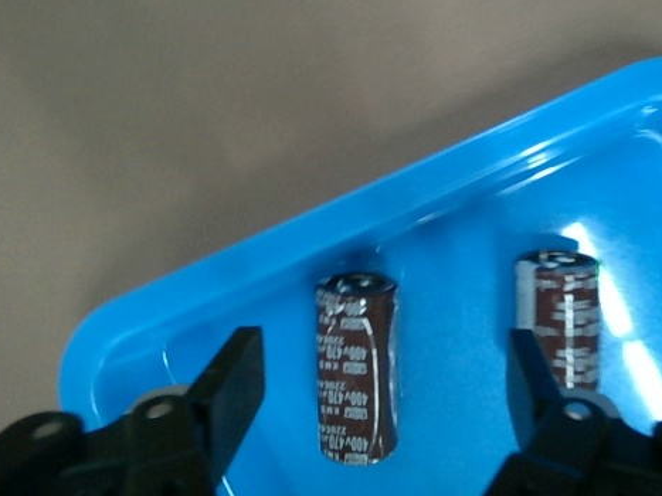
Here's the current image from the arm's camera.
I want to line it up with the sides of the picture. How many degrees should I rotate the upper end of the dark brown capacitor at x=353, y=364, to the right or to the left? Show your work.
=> Ends: upper x=350, y=274; lower x=357, y=464
Result: turn it 2° to the right
